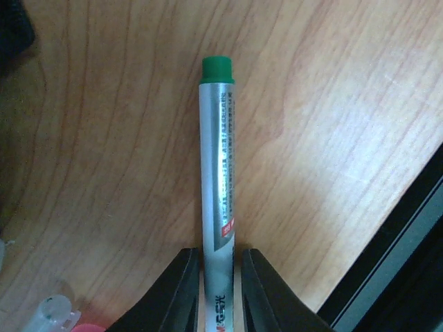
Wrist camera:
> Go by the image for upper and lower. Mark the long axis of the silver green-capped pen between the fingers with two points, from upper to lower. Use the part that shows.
x=216, y=55 and x=218, y=331
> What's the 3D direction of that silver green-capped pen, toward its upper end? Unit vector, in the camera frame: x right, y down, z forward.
x=0.00, y=-0.98, z=-0.19
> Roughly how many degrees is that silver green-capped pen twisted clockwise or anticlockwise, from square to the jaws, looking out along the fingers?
0 deg
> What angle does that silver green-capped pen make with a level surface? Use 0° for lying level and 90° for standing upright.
1 deg
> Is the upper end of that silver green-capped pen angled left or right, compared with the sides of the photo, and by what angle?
0 deg
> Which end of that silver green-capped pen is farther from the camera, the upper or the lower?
lower
